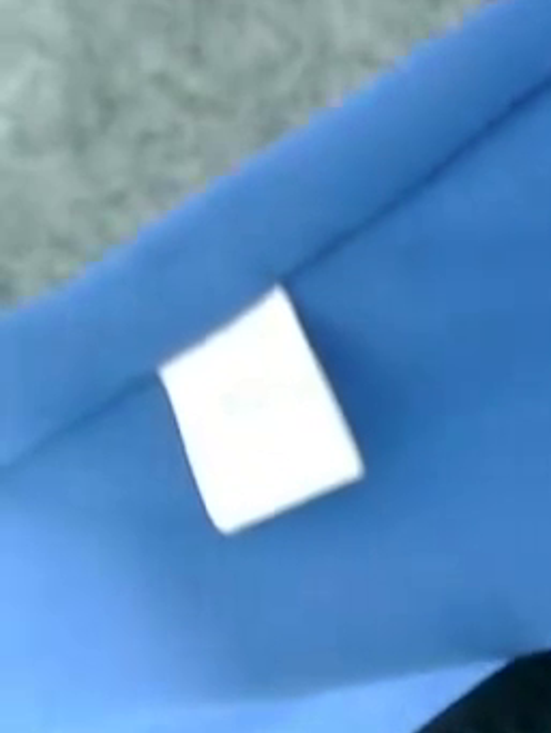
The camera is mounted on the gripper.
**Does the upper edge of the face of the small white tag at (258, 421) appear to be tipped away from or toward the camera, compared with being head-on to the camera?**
Toward

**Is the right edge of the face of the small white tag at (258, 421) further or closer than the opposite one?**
Closer

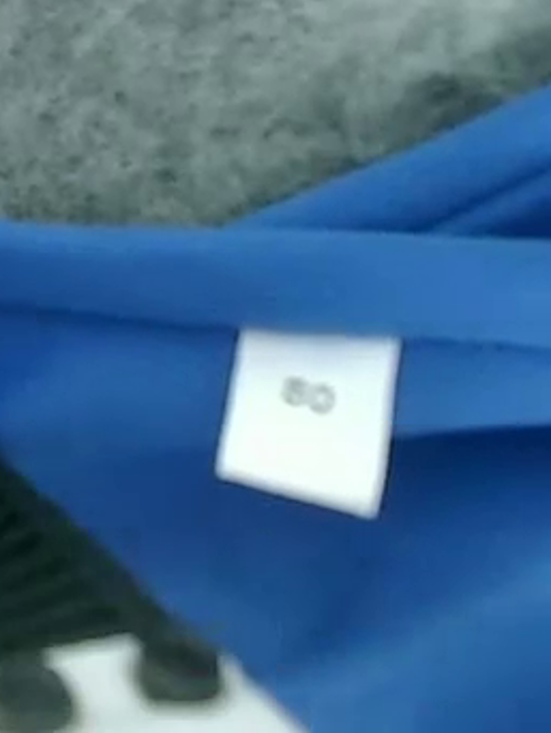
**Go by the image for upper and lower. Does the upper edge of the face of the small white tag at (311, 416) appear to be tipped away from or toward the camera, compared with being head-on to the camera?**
Toward

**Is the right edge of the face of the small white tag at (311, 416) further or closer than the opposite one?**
Further

